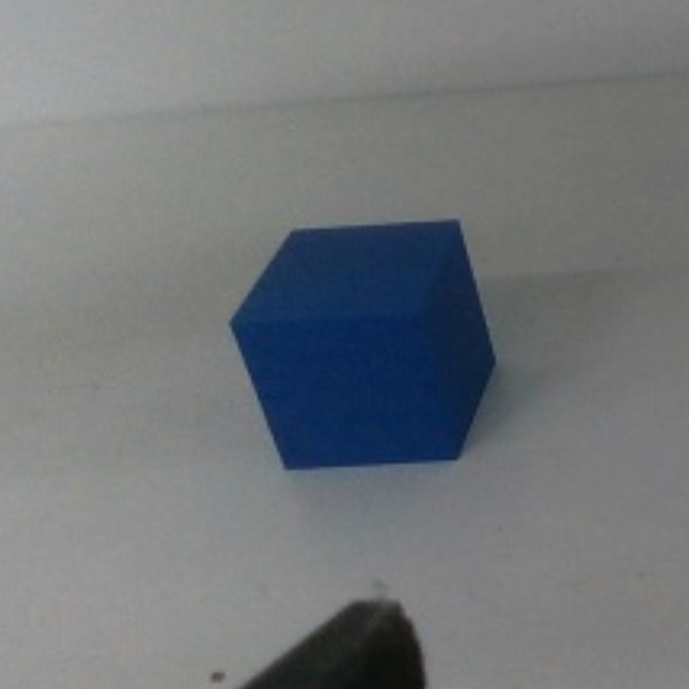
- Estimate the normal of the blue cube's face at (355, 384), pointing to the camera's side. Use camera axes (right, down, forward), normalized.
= [-0.24, 0.60, -0.76]
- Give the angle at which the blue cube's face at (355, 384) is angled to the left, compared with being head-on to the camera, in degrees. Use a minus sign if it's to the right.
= 17
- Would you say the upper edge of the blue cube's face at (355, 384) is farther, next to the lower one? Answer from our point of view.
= No.
